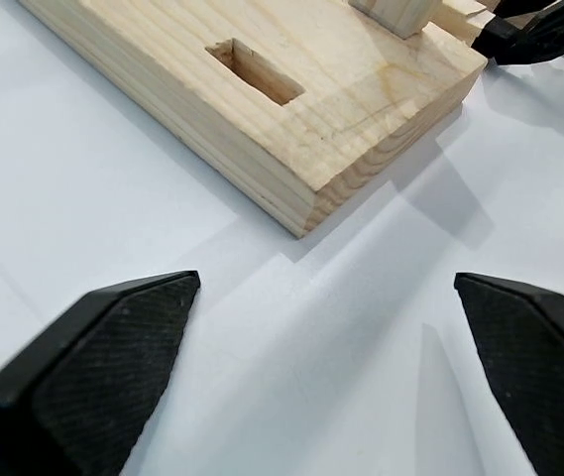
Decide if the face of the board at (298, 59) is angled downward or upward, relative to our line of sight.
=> Up
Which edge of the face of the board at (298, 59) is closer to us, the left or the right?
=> Left
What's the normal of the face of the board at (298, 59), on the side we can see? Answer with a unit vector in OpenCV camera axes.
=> [0.11, -0.53, -0.84]
